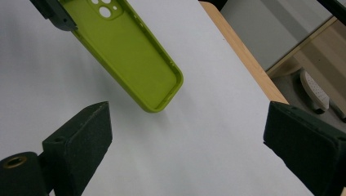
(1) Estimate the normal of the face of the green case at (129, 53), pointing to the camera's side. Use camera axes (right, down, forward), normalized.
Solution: x=0.57, y=-0.17, z=-0.80
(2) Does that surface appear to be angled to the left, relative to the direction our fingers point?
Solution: no
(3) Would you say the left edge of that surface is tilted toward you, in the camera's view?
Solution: yes
